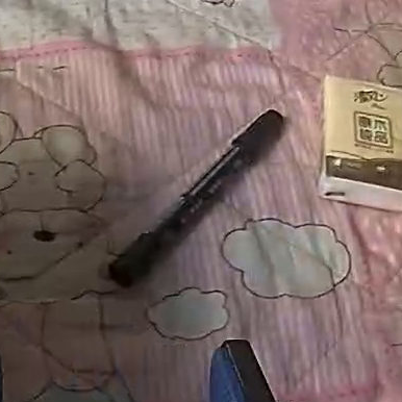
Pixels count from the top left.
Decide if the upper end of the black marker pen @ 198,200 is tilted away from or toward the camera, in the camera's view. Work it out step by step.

Ends: upper 279,112; lower 116,286
Axis, lower to upper (right, down, forward): x=0.60, y=-0.64, z=0.49
Result: away

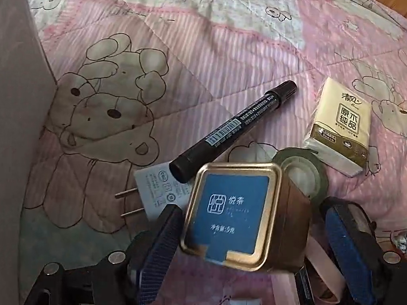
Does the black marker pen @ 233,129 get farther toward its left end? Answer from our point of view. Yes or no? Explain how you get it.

Ends: left 173,176; right 295,82
Axis, right to left (right, down, forward): x=-0.67, y=0.53, z=-0.52
Result: no

